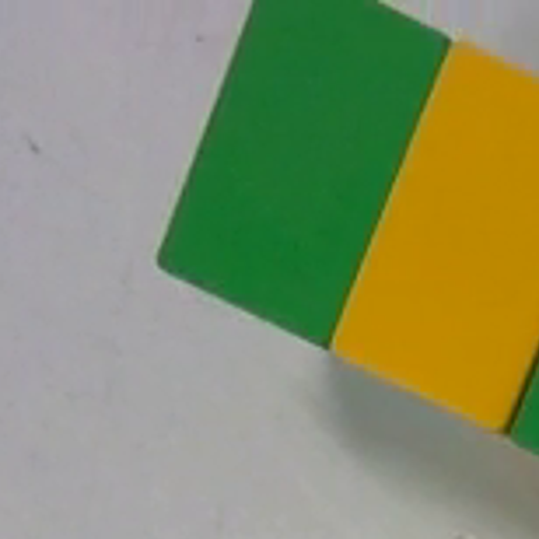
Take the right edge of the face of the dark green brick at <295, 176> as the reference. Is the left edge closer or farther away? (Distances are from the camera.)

Farther away

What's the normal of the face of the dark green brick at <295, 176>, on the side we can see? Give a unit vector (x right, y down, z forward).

[-0.49, -0.20, -0.85]

